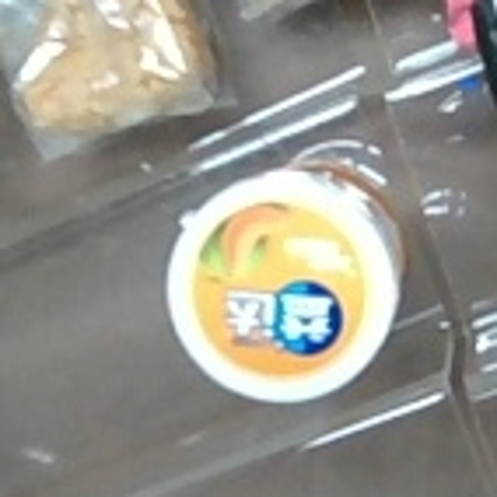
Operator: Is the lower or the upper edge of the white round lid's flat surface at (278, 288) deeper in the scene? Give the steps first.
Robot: Normal (right, down, forward): (-0.15, 0.13, -0.98)
Result: The lower edge
